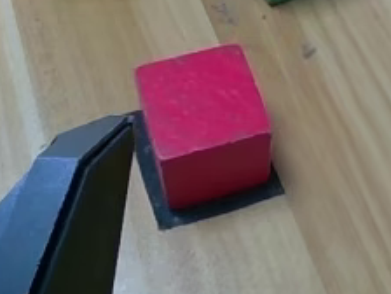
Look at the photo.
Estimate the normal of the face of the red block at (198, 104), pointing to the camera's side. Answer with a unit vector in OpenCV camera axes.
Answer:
x=-0.04, y=-0.50, z=-0.87
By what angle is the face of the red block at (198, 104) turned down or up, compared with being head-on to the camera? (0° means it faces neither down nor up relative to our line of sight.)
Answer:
Up by 33°
